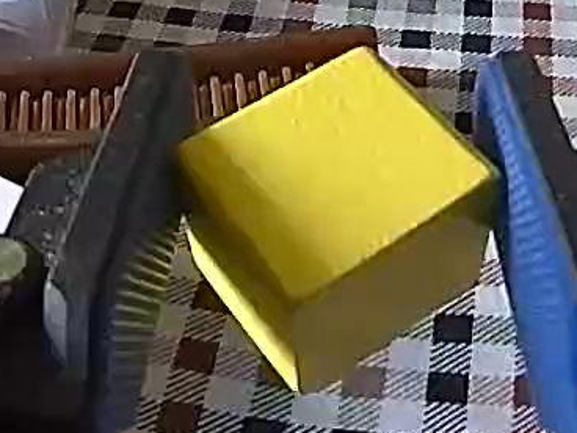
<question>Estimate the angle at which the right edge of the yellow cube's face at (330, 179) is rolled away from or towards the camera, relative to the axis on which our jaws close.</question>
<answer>3 degrees towards</answer>
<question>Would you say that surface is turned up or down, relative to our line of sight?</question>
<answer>up</answer>
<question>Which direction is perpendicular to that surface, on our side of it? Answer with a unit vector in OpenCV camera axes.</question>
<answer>[-0.08, -0.44, -0.89]</answer>
